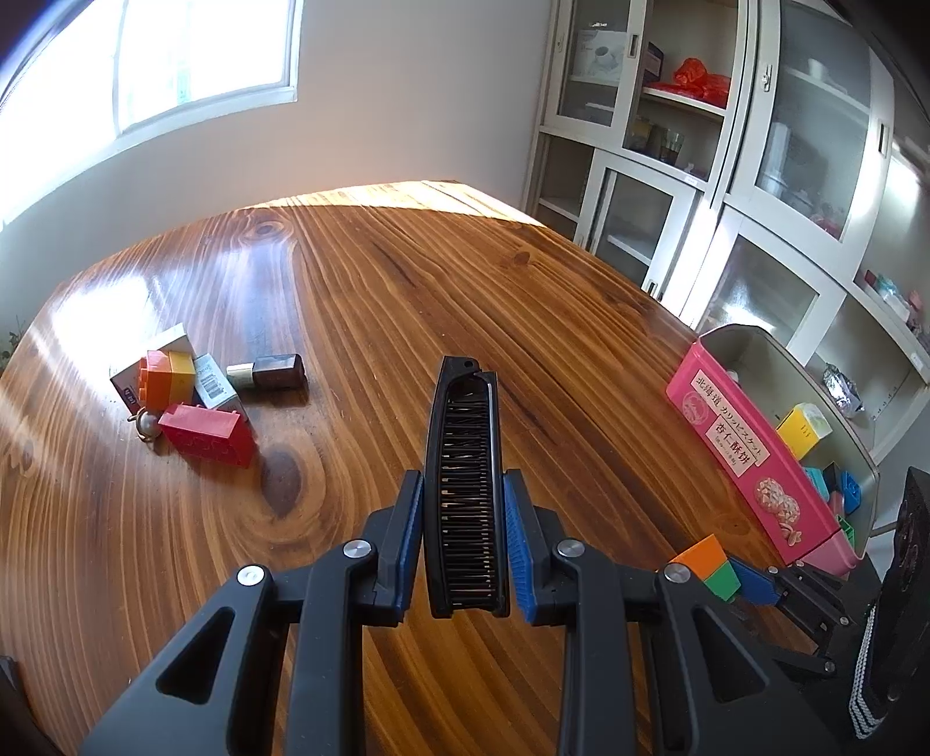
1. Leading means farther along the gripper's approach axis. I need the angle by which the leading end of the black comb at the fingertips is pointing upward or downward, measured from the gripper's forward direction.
36 deg up.
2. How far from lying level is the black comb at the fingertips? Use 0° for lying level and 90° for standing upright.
6 deg.
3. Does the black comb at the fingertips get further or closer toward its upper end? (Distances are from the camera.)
Further.
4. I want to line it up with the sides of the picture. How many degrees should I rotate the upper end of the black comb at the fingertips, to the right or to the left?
0 deg.
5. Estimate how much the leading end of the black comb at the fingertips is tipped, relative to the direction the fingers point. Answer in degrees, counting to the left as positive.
0
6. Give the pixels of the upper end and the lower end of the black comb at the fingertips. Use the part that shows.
(462,355) and (464,618)
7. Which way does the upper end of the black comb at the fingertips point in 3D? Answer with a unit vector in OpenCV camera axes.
x=-0.01, y=-0.76, z=0.65
